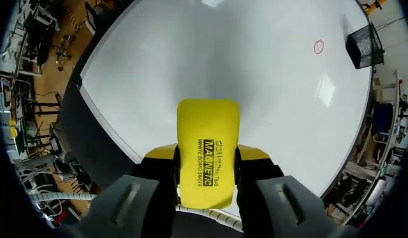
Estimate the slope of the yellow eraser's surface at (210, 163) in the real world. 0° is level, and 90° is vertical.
8 degrees.
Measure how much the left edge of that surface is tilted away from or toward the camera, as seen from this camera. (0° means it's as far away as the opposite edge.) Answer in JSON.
{"direction": "toward", "degrees": 3}
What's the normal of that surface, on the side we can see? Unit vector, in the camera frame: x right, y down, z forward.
(0.01, 0.03, -1.00)
